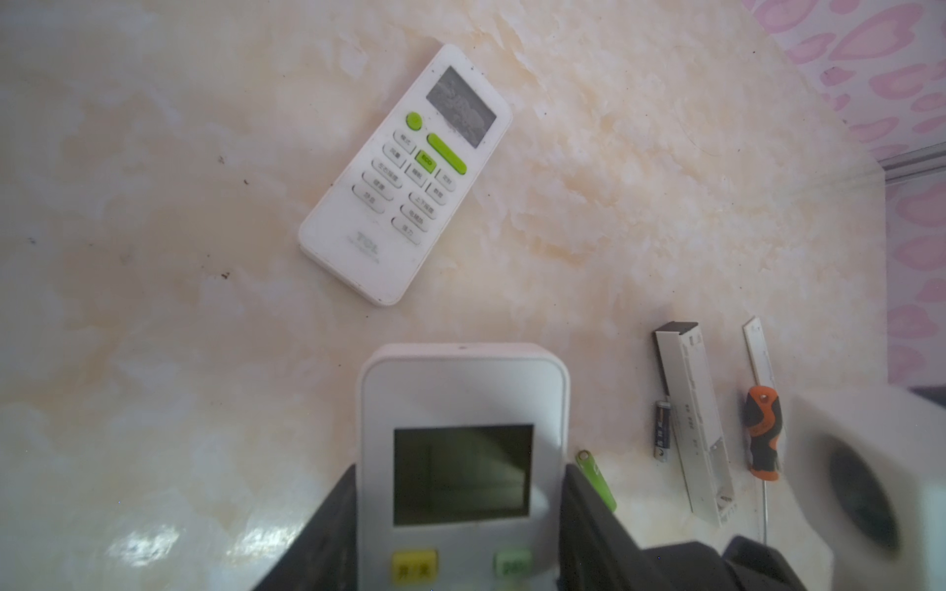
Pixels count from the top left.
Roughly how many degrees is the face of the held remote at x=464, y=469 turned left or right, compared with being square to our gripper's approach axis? Right by 6°
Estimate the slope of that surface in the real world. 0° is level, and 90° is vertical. 21°
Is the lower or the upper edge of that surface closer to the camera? The upper edge
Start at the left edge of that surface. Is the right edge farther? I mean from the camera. Yes
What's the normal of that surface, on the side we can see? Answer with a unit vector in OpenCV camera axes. x=0.15, y=0.08, z=-0.98
